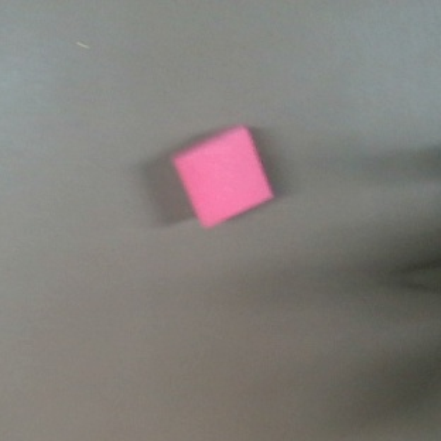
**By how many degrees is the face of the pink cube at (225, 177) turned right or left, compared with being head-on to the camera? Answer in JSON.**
{"direction": "right", "degrees": 6}

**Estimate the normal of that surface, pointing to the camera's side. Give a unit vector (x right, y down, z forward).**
[0.09, 0.16, -0.98]

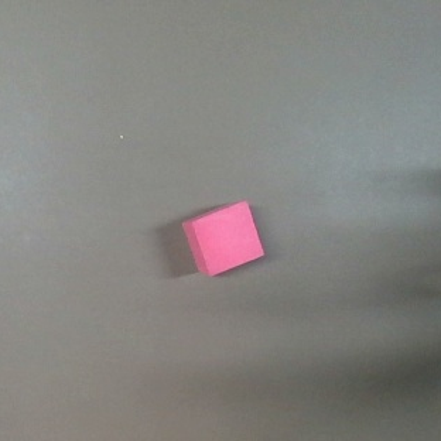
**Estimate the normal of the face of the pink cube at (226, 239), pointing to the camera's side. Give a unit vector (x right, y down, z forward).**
[0.19, -0.02, -0.98]

